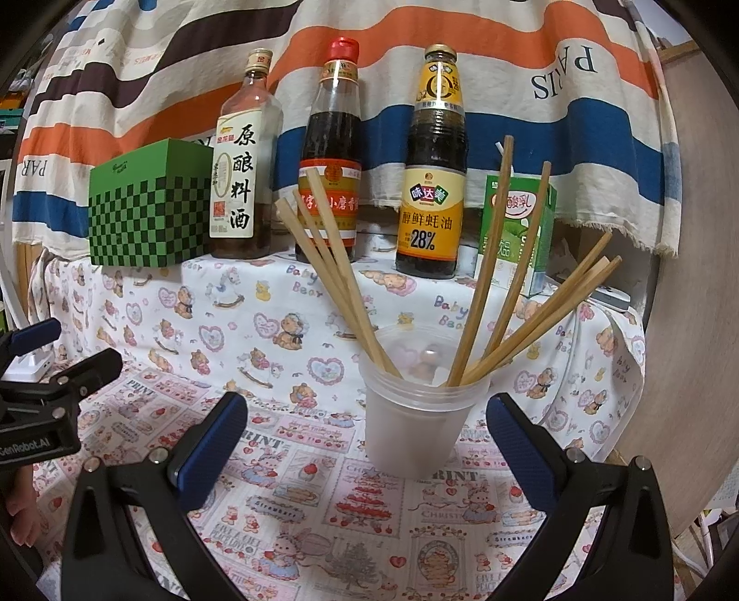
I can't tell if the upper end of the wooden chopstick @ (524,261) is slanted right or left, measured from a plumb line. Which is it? right
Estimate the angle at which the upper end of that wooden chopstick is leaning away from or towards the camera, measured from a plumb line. 6° towards the camera
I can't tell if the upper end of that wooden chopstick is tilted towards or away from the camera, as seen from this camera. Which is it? towards the camera
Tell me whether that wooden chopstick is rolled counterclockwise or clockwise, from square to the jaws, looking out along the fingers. clockwise
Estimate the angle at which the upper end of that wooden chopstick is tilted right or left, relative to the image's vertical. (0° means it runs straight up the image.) 17° right
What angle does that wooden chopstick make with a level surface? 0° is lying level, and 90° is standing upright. 80°
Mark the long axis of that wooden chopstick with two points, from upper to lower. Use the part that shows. (548,161) and (487,358)
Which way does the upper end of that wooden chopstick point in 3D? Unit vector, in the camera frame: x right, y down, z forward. (0.16, -0.90, -0.41)
